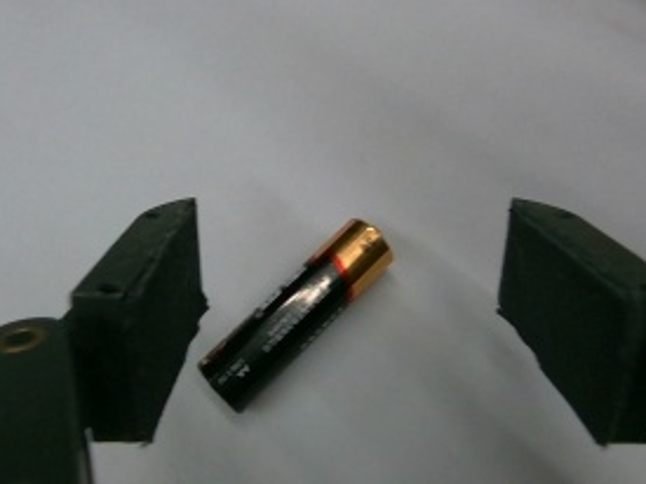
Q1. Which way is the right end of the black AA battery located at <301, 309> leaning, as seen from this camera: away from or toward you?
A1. Away

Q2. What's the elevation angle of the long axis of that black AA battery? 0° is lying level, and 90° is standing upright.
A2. 2°

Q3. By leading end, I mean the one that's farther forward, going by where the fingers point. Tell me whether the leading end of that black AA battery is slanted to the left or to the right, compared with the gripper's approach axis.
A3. Right

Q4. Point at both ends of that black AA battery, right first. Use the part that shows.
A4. <379, 231> and <217, 392>

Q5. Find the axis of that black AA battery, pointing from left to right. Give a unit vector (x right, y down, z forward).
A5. [0.69, -0.66, 0.29]

